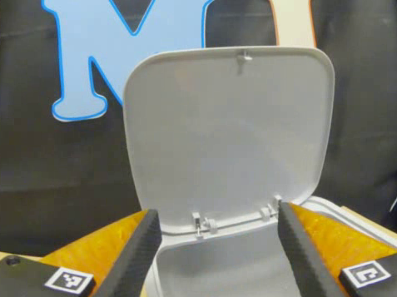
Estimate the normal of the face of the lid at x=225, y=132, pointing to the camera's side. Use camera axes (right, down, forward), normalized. x=0.25, y=0.42, z=-0.87
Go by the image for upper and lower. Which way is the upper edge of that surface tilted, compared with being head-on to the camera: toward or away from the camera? Toward.
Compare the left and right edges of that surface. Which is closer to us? Left.
